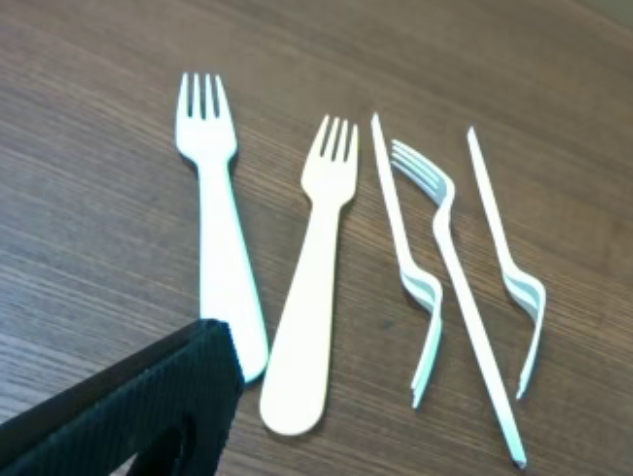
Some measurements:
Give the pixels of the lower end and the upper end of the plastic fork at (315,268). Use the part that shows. (290,434) and (338,119)
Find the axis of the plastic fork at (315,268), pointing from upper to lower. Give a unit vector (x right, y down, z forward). (-0.10, 0.77, -0.63)
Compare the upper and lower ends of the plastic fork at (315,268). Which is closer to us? The lower end
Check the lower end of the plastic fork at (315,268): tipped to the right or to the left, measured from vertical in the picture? To the left
